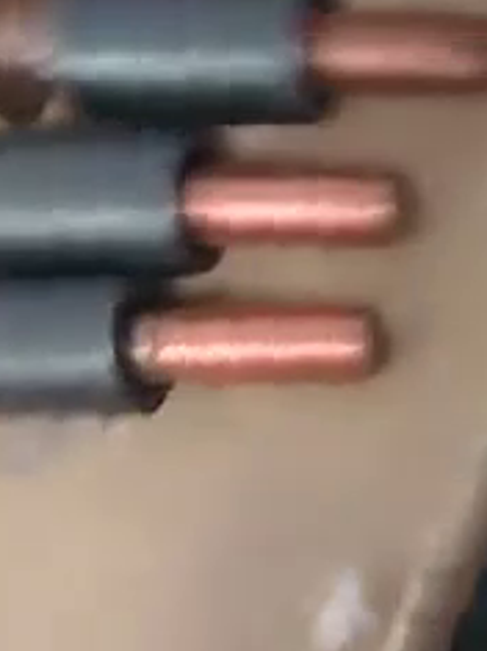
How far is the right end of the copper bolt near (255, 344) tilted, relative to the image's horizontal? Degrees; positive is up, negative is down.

1

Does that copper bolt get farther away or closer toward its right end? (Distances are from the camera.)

closer

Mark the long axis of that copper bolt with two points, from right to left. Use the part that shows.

(382, 341) and (125, 347)

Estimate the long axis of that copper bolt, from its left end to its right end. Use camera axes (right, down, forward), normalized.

[0.94, -0.04, -0.33]

